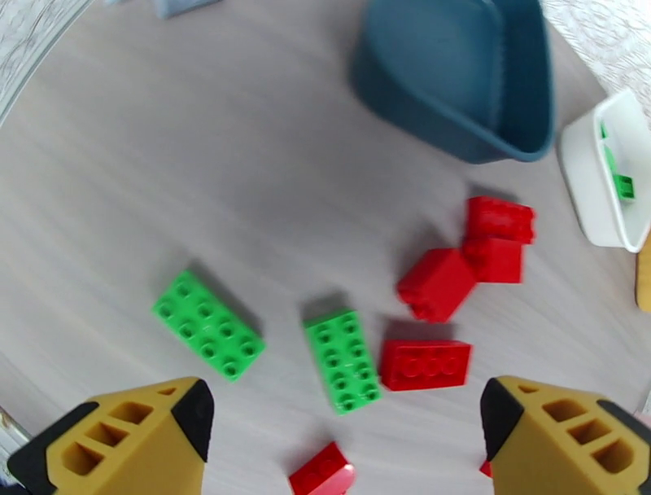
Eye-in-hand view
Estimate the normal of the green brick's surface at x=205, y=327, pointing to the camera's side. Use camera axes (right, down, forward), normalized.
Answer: x=0.32, y=-0.11, z=-0.94
